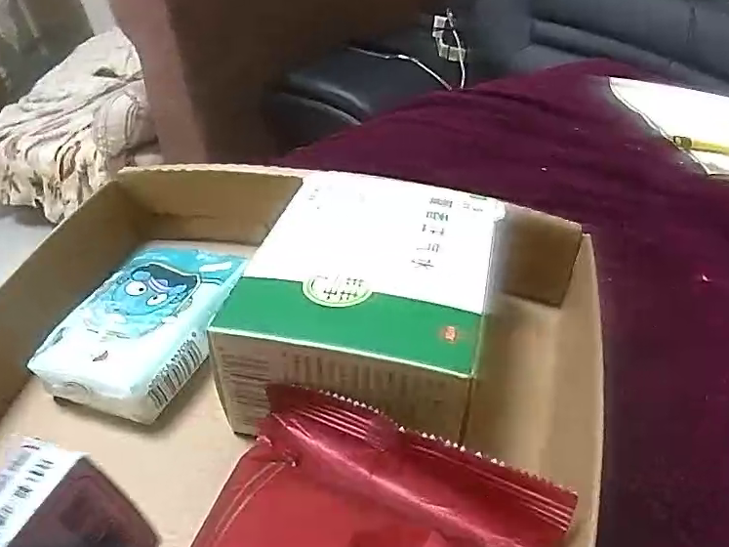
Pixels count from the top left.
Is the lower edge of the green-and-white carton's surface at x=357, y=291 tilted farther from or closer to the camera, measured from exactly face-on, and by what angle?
53° closer
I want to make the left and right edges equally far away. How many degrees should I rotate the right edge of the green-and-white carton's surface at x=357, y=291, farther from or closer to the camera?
turn it 1° farther from the camera
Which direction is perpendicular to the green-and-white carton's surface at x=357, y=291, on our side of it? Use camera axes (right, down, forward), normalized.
[0.00, -0.82, -0.58]
